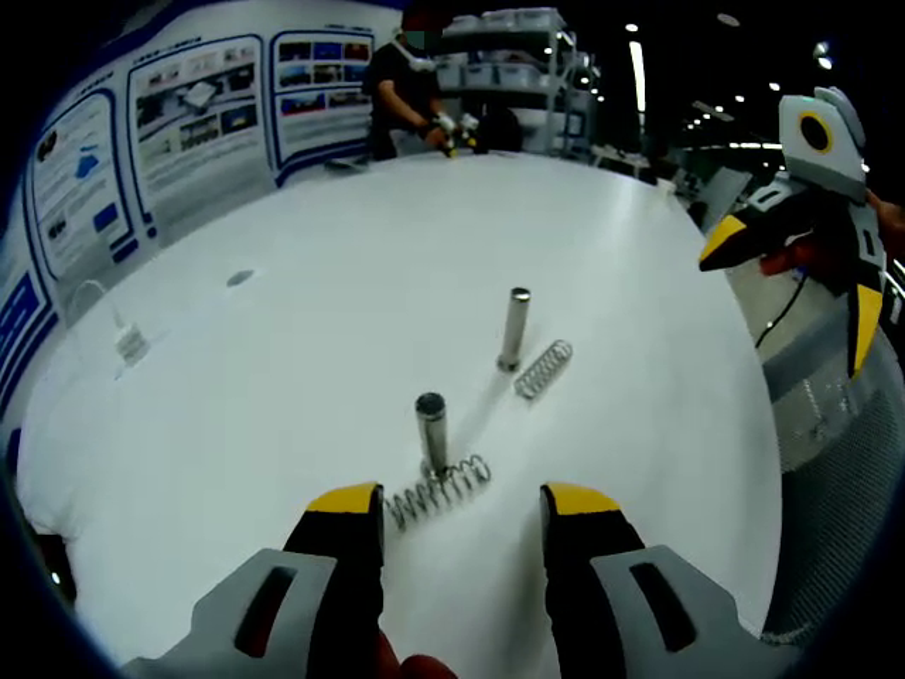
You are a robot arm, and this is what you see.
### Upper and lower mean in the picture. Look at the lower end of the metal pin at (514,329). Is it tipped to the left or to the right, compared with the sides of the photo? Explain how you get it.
Ends: lower (506,371); upper (521,287)
Result: left

